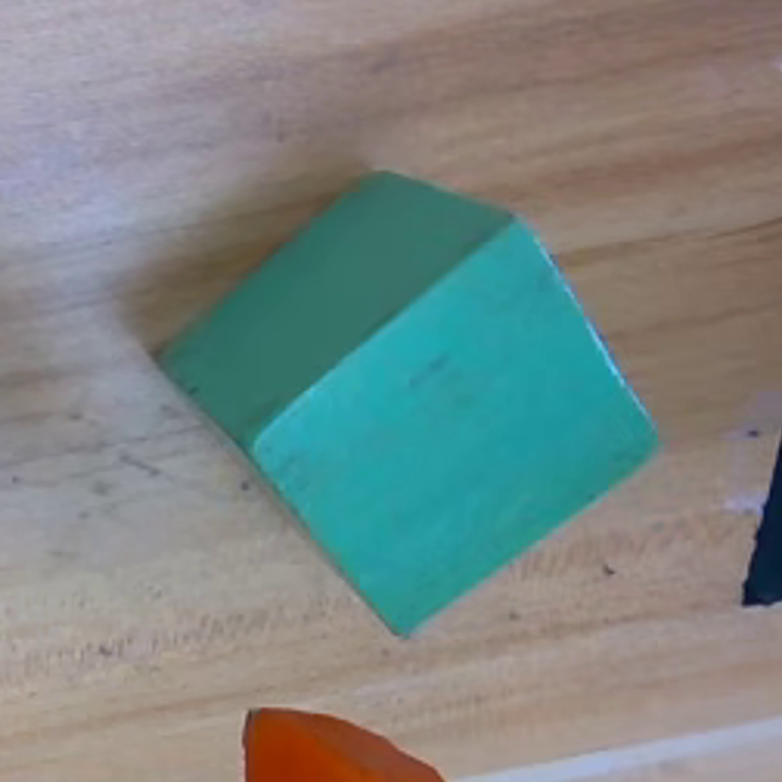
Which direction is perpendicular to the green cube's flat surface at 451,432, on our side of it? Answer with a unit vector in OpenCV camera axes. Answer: x=0.41, y=0.31, z=-0.86
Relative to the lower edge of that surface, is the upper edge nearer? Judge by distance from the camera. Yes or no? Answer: Yes
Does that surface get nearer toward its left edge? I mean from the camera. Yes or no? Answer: Yes
